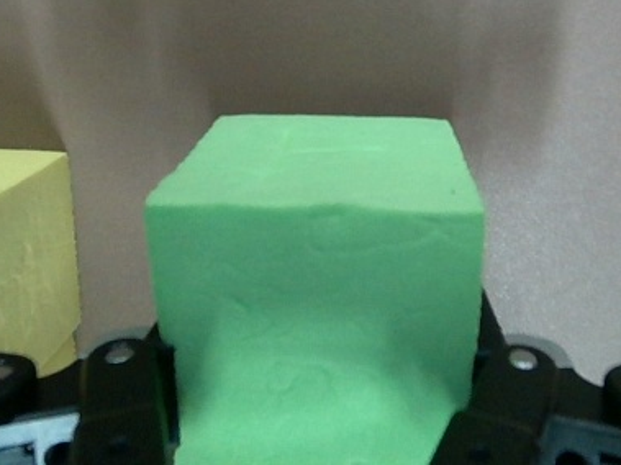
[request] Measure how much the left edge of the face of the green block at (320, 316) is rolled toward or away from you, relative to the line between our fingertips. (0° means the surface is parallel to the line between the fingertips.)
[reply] 1 deg away from me
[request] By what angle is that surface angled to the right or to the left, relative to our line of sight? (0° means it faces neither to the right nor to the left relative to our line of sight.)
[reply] 7 deg to the left
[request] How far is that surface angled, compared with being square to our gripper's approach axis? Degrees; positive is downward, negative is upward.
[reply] 9
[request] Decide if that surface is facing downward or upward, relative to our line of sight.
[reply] downward
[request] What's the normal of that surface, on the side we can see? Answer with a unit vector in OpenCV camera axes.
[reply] [-0.12, 0.47, -0.88]
